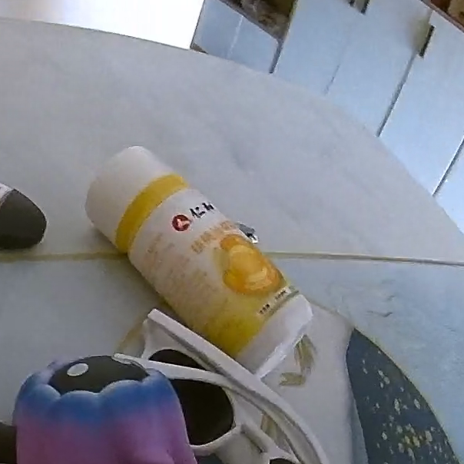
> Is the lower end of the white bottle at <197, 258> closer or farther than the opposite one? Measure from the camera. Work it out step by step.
Ends: lower <285, 355>; upper <101, 169>
Axis, upper to lower (right, down, forward): x=0.71, y=0.63, z=-0.31
Result: closer
